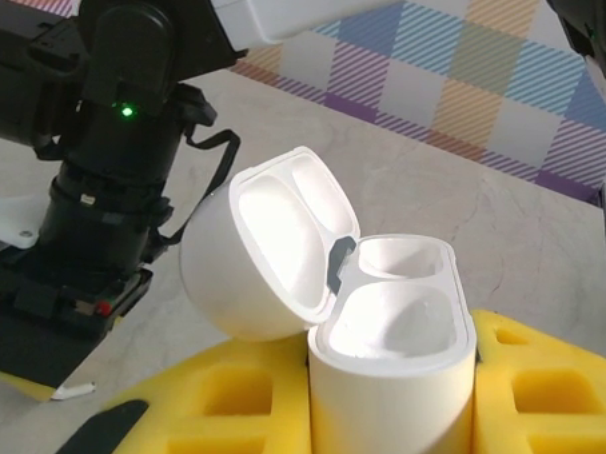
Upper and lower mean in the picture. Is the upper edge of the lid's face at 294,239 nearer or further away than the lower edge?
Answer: further away
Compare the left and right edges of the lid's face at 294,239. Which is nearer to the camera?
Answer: the left edge
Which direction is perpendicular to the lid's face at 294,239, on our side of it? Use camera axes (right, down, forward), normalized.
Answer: (0.74, -0.54, -0.40)
